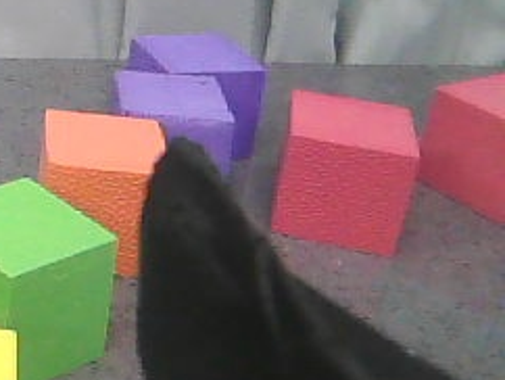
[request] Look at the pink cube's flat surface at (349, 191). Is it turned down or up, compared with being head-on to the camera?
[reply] down
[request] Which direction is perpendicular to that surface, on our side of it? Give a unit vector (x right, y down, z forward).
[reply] [-0.05, 0.46, -0.88]
